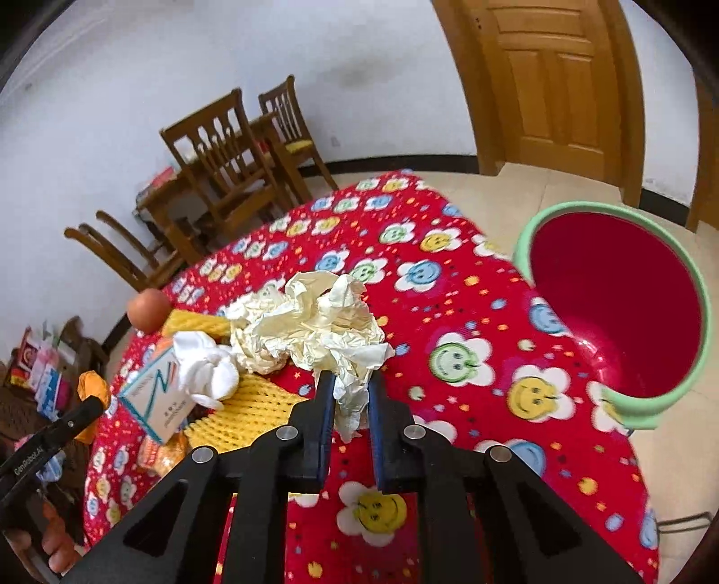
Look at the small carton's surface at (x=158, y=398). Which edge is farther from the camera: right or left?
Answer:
the right edge
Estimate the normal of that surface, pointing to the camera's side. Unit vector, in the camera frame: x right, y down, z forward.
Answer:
x=0.88, y=-0.30, z=-0.37
